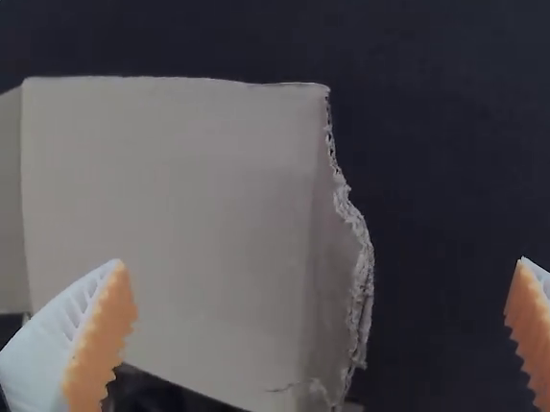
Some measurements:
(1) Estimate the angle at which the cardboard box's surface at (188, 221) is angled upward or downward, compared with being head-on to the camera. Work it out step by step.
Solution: Normal (right, down, forward): x=-0.42, y=0.16, z=-0.89
Result: 13 degrees down
